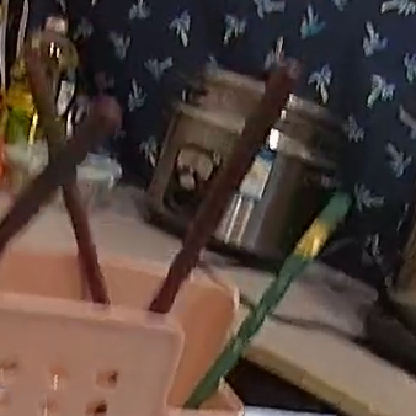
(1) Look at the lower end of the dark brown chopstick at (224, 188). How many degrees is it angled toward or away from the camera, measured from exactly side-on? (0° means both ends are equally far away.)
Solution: away by 9 degrees
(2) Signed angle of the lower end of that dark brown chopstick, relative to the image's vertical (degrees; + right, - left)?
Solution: -29
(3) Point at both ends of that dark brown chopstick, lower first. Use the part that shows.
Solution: (155, 314) and (291, 65)
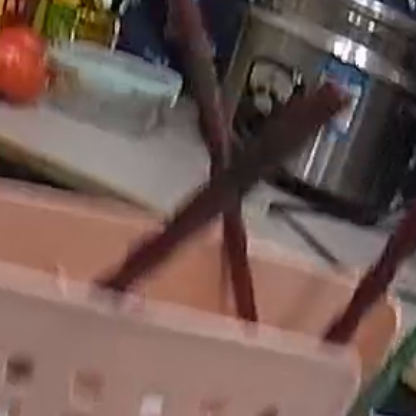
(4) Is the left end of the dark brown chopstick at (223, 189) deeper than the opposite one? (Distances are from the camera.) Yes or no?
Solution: yes
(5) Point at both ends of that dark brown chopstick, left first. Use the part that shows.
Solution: (104, 295) and (339, 86)
